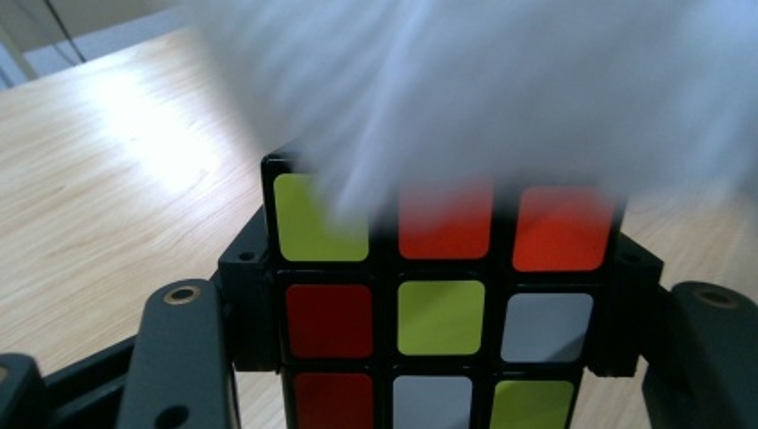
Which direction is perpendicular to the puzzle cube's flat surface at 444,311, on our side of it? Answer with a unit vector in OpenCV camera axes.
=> (-0.06, 0.24, -0.97)
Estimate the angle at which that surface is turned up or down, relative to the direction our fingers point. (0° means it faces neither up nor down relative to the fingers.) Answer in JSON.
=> {"direction": "up", "degrees": 4}
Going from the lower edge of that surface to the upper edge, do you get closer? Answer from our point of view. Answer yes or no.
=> Yes.
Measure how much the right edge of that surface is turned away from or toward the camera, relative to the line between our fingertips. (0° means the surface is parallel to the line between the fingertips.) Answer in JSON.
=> {"direction": "toward", "degrees": 4}
